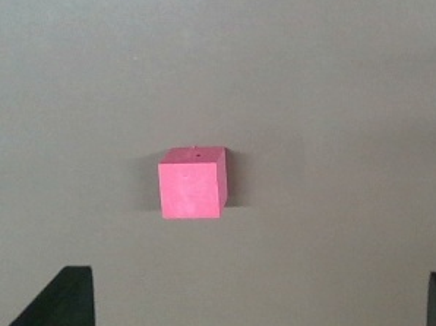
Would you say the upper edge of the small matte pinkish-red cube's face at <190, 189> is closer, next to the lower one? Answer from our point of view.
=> Yes
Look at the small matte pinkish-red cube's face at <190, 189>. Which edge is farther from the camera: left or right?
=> Left
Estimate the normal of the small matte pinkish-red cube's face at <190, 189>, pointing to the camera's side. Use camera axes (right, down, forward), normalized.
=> [-0.16, 0.29, -0.94]
